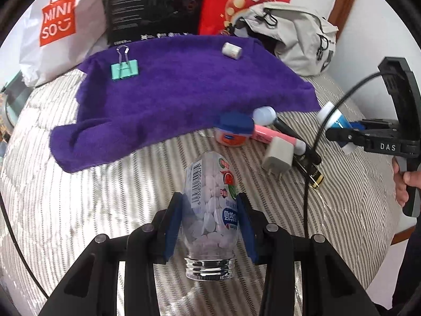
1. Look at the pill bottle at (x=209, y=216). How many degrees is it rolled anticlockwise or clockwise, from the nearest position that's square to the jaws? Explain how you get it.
Ends: upper (x=211, y=151); lower (x=207, y=280)
Axis, lower to upper (right, down, forward): x=0.03, y=-0.91, z=0.41
Fingers: x=-0.02, y=-0.28, z=0.96
Result: Clockwise by 2 degrees.
